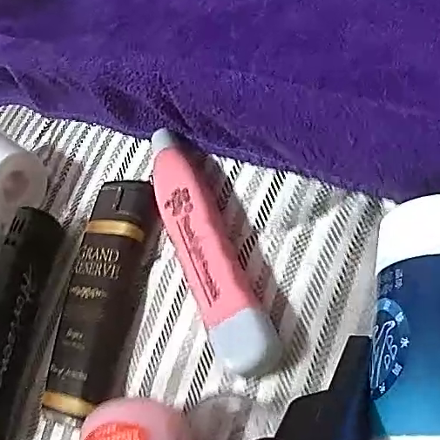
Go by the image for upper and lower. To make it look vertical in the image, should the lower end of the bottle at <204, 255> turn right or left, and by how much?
Turn it 23 degrees left.
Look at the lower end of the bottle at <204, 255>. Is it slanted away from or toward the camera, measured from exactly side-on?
Toward.
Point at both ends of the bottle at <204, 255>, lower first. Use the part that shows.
<261, 374> and <156, 132>
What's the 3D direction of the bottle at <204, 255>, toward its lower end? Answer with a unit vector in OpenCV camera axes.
[0.34, 0.72, -0.60]
